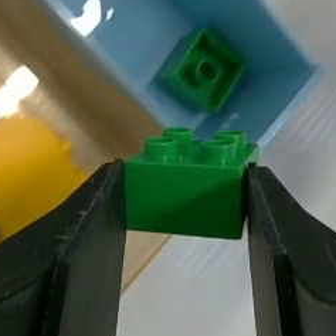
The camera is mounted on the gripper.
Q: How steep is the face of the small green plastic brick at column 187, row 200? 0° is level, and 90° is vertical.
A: 39°
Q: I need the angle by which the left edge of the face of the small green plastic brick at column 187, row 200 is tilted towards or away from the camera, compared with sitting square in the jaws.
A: away by 10°
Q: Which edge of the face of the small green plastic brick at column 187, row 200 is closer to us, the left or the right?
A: right
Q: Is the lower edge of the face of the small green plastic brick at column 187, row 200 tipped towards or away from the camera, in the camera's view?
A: away
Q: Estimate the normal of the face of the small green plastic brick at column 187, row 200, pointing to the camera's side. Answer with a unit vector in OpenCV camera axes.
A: [-0.24, 0.31, -0.92]
